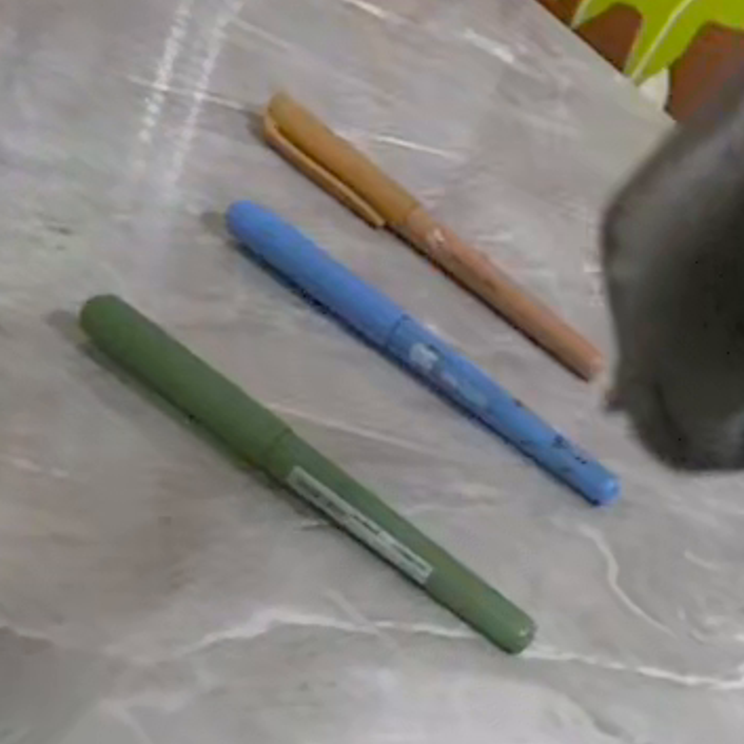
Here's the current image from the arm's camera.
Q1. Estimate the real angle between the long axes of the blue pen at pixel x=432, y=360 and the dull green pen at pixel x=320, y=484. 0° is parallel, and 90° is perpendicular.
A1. 2°.

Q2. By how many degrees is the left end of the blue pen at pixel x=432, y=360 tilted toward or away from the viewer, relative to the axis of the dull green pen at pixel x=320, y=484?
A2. Toward by 2°.

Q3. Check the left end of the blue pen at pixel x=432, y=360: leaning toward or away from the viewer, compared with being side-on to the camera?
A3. Away.

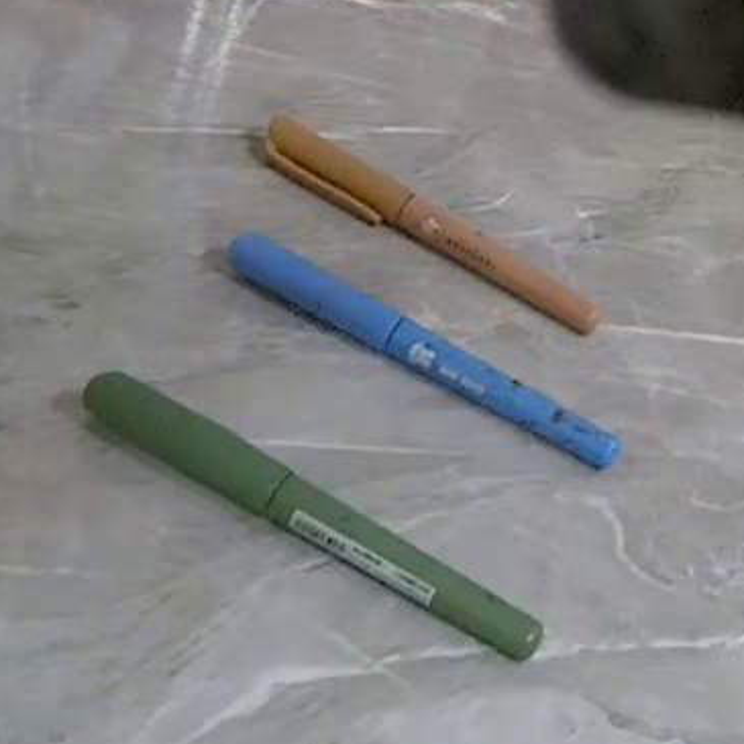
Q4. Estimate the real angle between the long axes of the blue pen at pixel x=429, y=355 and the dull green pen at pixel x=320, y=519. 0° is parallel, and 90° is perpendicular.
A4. 3°.

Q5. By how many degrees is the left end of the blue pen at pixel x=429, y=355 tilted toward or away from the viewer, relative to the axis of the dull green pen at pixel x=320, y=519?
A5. Toward by 3°.

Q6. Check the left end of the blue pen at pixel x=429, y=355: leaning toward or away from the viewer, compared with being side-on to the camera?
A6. Away.

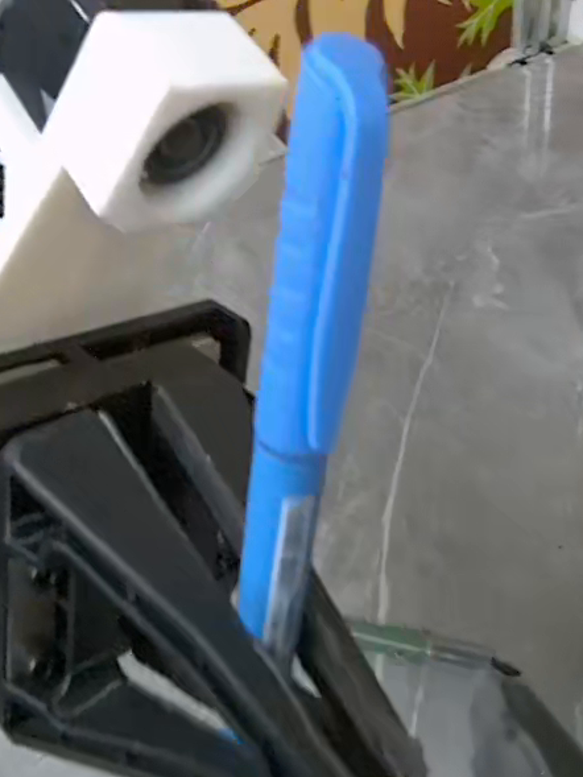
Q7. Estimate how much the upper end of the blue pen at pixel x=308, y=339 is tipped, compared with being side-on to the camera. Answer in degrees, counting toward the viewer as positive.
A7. 31

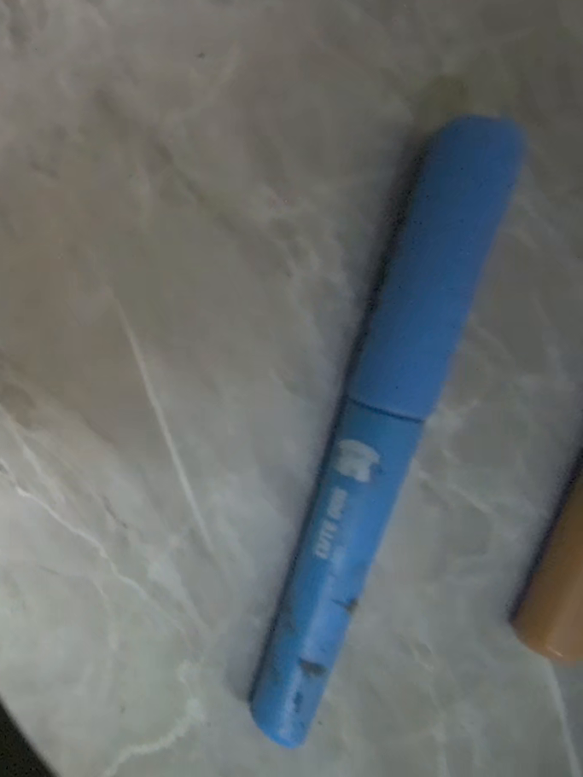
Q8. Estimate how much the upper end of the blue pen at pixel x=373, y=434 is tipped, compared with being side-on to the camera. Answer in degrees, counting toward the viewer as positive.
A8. 14

